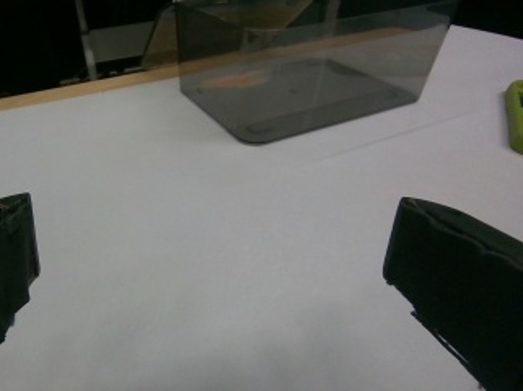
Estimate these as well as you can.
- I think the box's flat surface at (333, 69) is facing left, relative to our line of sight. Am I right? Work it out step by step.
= Normal (right, down, forward): x=0.54, y=0.56, z=-0.63
Result: no
